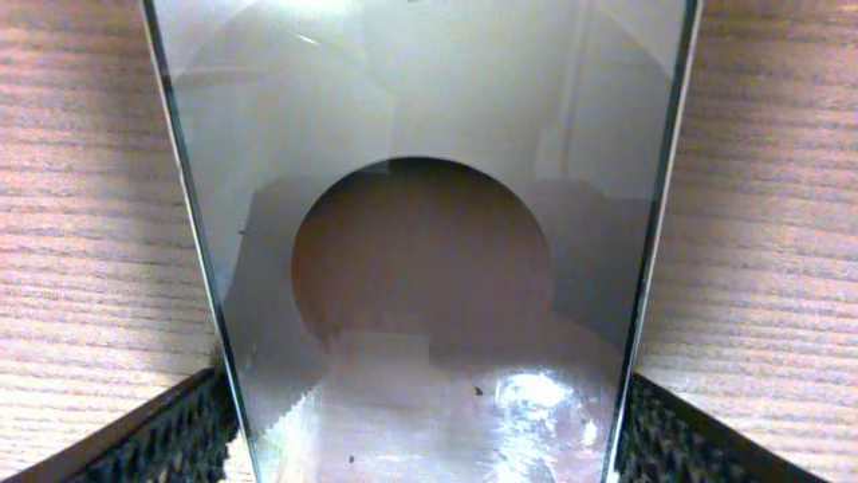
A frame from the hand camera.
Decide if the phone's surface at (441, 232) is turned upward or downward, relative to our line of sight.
Down.
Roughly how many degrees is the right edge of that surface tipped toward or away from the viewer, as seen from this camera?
0°.
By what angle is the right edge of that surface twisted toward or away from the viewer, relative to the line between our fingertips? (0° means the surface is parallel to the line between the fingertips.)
Toward by 1°.
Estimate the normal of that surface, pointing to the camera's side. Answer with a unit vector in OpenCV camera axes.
x=-0.02, y=0.36, z=-0.93
